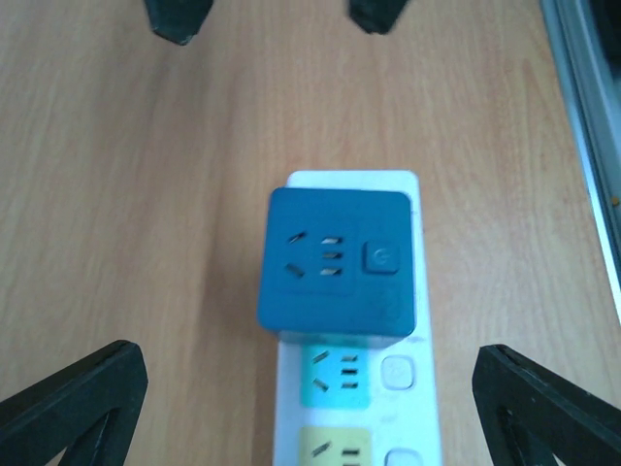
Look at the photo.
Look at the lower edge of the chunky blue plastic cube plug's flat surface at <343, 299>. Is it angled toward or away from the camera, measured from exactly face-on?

Toward.

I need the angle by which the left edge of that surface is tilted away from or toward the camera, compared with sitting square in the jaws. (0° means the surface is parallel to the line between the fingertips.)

2° away.

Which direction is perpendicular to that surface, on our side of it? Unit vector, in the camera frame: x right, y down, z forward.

(-0.04, -0.34, -0.94)

